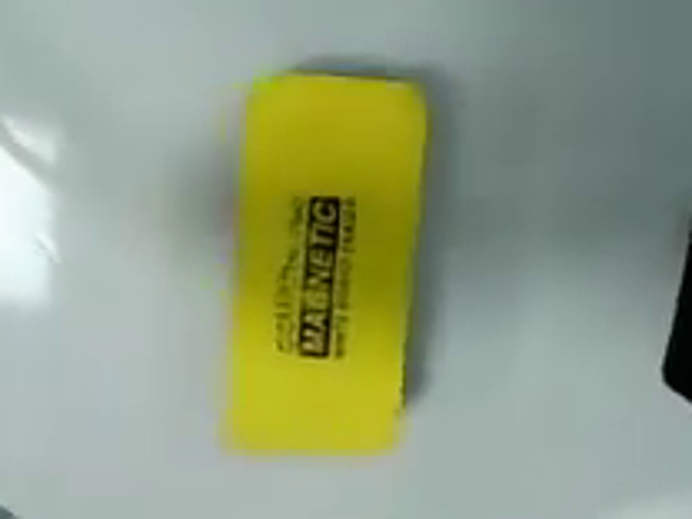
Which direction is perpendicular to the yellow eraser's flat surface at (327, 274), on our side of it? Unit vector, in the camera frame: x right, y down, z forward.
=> [0.07, 0.21, -0.97]
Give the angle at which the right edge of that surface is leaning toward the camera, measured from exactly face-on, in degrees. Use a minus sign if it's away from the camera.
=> -2
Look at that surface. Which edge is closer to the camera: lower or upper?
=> The upper edge.
